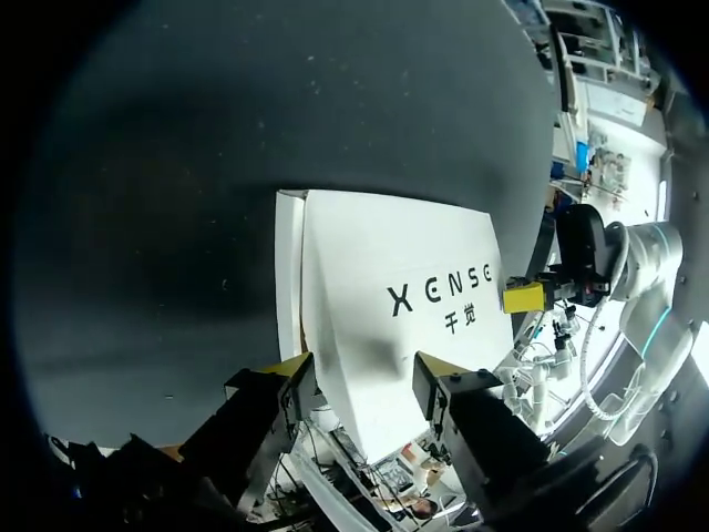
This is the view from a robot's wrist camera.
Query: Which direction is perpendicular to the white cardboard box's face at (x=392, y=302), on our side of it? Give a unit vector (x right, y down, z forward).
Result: [0.53, -0.17, -0.83]
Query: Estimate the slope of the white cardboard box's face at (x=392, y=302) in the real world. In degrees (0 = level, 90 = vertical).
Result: 31 deg
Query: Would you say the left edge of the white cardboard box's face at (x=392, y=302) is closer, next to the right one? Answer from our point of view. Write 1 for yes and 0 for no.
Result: 1
